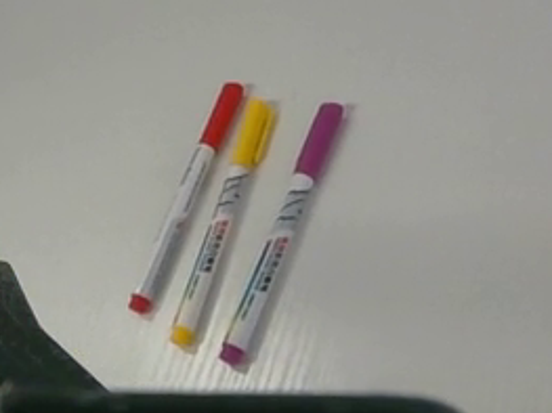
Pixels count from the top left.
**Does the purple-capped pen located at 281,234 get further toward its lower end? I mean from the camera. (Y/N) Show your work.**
Ends: lower 228,364; upper 334,103
Axis, upper to lower (right, down, forward): [-0.34, 0.87, -0.37]
Result: N

